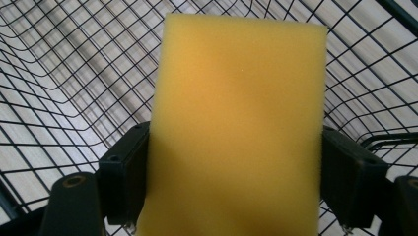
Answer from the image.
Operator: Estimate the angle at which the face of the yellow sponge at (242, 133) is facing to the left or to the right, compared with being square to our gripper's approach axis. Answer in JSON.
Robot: {"direction": "left", "degrees": 2}
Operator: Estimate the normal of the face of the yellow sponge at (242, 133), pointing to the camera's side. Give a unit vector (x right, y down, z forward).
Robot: (-0.02, -0.05, -1.00)
